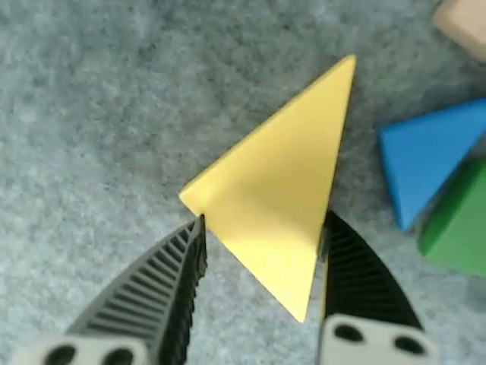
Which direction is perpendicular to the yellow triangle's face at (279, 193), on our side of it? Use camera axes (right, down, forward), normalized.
(-0.06, 0.37, -0.93)
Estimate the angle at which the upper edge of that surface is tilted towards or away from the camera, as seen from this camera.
Towards the camera by 24°.
